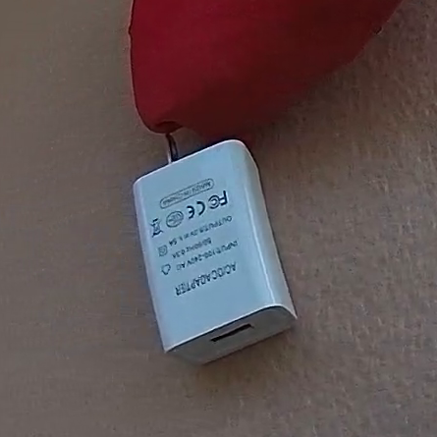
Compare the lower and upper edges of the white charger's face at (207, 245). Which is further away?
Upper
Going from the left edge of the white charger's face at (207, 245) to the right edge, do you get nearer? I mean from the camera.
Yes
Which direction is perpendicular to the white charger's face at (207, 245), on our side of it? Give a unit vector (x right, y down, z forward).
[-0.38, -0.33, -0.86]
